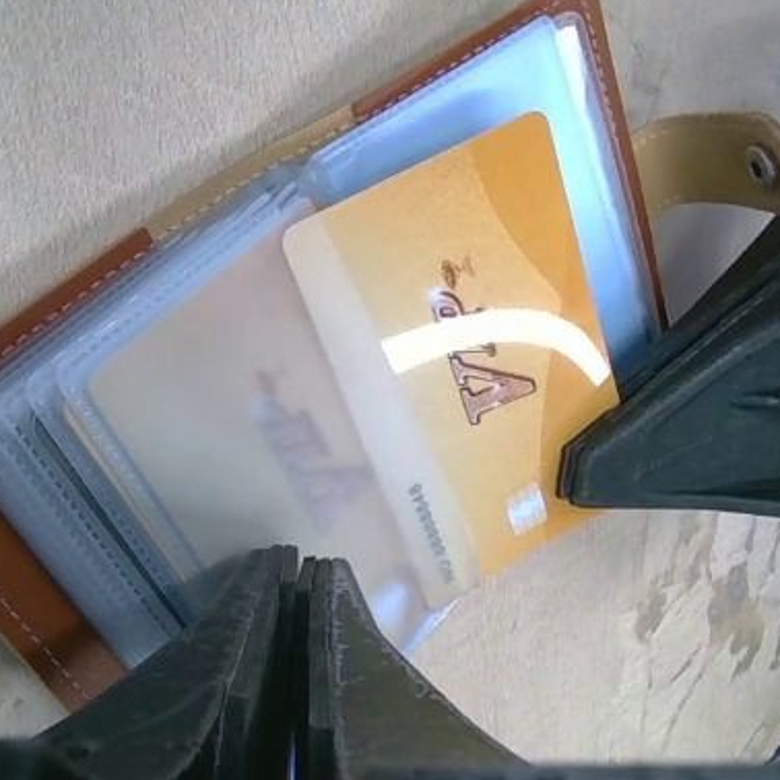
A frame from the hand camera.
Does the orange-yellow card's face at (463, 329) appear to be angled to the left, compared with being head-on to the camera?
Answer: no
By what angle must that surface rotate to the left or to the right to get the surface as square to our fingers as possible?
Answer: turn it to the left by 28°
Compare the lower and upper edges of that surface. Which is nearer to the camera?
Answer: the upper edge
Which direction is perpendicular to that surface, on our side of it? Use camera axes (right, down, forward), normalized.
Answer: (0.47, 0.25, -0.85)
